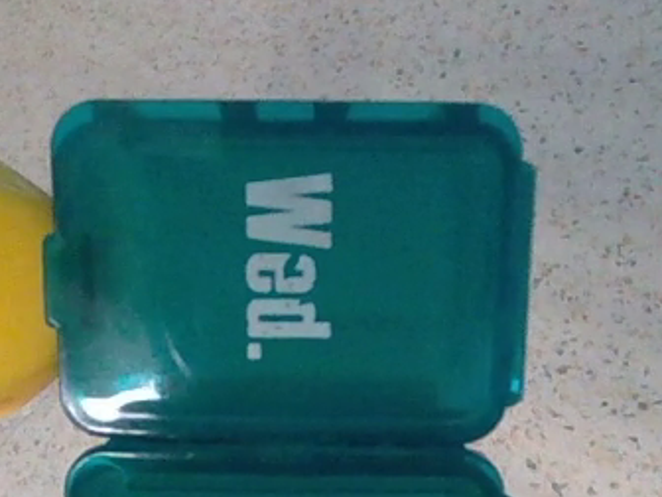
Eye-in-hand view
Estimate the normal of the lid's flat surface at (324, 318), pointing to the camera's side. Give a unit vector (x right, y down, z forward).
(0.07, 0.00, -1.00)

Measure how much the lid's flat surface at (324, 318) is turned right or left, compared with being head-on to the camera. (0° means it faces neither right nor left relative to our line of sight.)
right by 3 degrees

